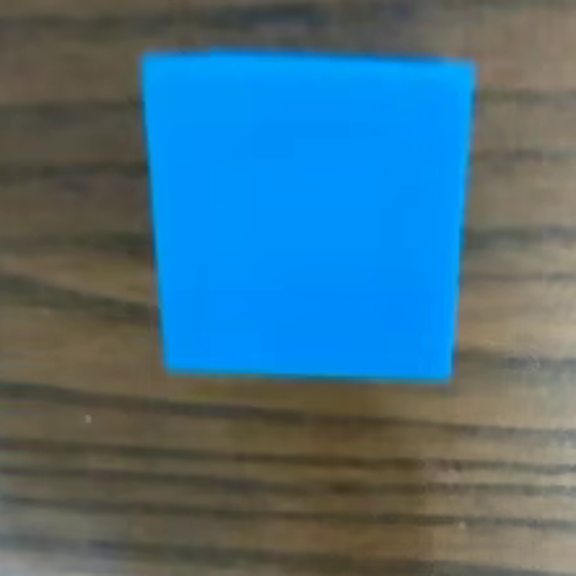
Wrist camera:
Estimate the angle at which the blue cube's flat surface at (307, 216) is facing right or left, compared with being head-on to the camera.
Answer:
4° left.
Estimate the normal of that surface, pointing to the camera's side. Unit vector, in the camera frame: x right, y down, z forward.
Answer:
x=-0.10, y=0.22, z=-0.97
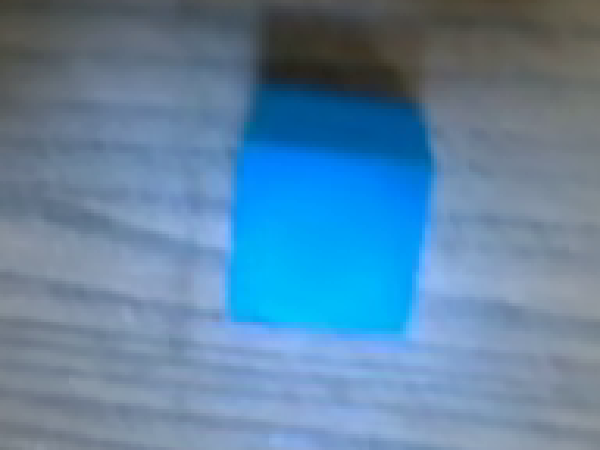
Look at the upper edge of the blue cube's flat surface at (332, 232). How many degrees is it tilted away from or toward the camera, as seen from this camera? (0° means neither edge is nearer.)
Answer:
11° toward the camera.
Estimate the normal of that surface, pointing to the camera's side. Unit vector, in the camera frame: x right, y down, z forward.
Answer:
x=-0.06, y=0.19, z=-0.98
